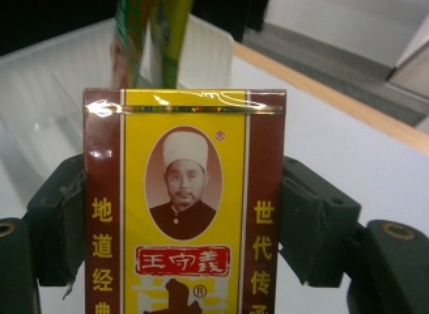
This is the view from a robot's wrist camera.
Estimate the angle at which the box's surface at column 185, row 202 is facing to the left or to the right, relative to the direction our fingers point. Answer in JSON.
{"direction": "left", "degrees": 2}
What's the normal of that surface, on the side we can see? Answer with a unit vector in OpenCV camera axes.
(0.19, 0.05, -0.98)
